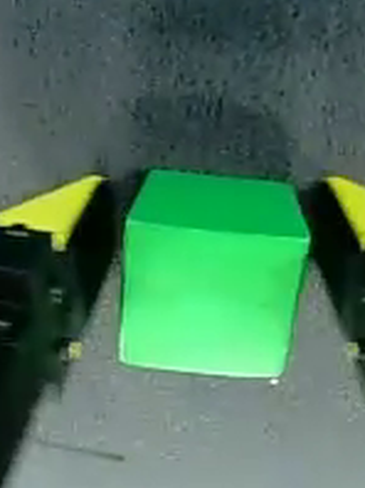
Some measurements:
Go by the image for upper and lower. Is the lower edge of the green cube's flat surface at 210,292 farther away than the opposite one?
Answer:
yes
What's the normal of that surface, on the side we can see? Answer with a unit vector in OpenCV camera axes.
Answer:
(-0.07, 0.44, -0.90)
